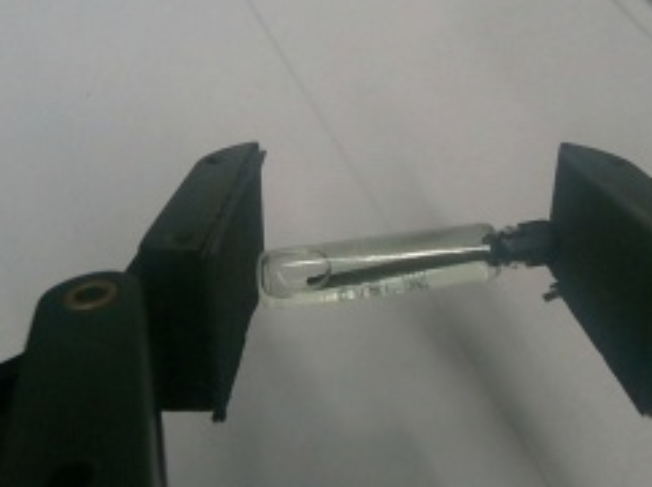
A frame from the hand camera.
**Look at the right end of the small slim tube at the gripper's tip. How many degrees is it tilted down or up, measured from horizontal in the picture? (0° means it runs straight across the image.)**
6 degrees up

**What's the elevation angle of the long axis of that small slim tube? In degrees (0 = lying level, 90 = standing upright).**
5 degrees

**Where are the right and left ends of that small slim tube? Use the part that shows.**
(498,255) and (259,282)

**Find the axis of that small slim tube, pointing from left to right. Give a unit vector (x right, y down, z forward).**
[0.99, -0.11, -0.05]

